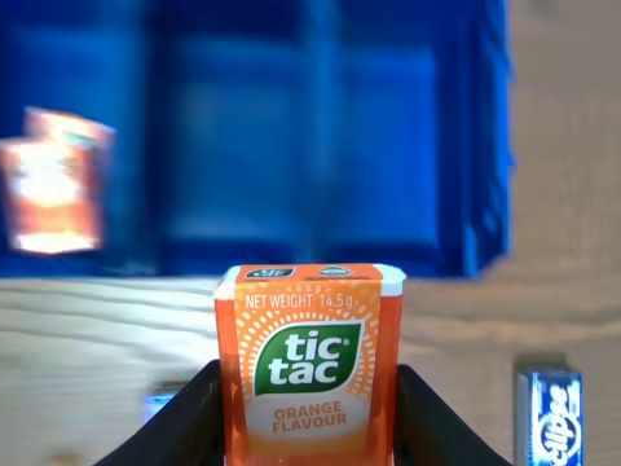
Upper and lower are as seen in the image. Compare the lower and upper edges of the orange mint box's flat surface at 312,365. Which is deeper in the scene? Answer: The lower edge
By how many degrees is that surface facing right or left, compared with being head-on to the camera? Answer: Right by 3 degrees
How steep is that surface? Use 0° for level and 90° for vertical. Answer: 11 degrees
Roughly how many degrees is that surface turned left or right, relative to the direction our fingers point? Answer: Right by 5 degrees
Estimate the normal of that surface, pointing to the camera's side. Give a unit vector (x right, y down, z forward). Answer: x=0.04, y=0.11, z=-0.99
